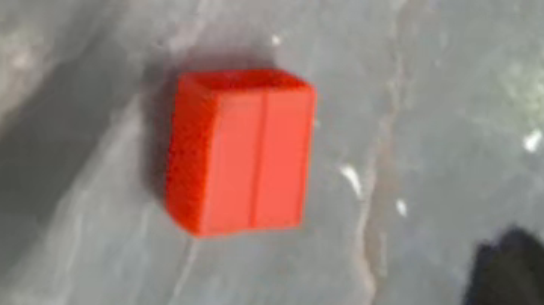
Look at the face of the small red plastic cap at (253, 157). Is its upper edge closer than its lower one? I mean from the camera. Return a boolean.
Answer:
true
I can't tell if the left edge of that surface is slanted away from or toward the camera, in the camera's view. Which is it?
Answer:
toward the camera
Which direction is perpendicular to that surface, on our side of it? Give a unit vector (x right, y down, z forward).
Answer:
(0.58, 0.39, -0.71)
